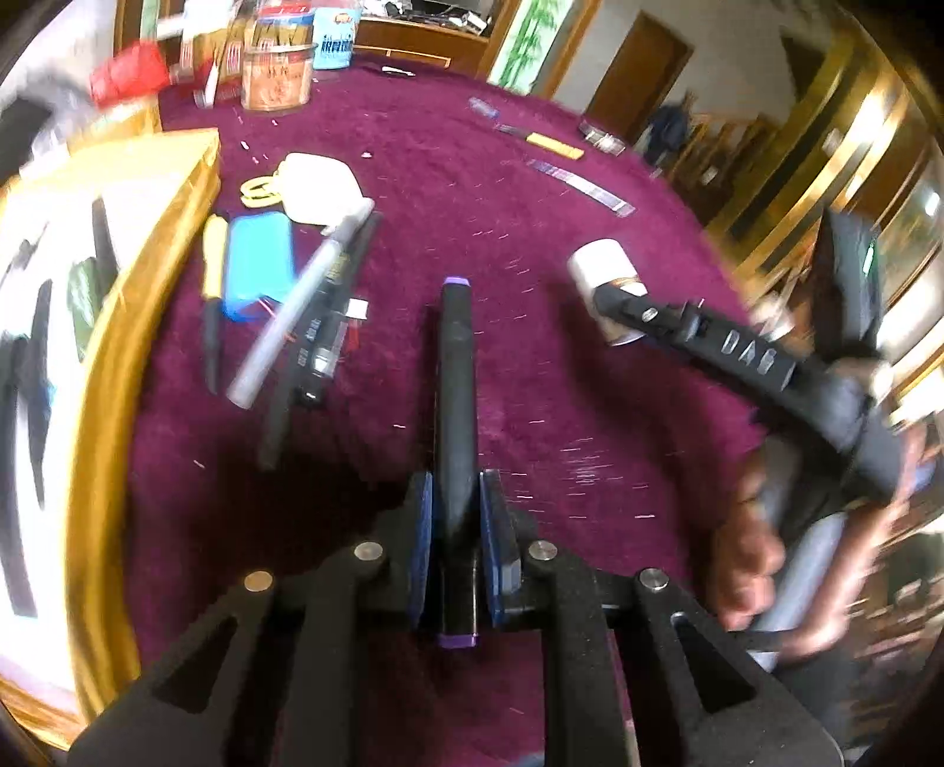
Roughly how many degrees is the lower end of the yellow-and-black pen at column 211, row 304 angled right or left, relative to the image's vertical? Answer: Left by 1°.
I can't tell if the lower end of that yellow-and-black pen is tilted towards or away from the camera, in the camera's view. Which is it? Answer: Towards the camera.
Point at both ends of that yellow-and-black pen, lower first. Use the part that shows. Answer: column 214, row 394 and column 218, row 215
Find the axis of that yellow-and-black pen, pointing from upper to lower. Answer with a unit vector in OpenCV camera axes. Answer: (0.37, 0.87, -0.32)
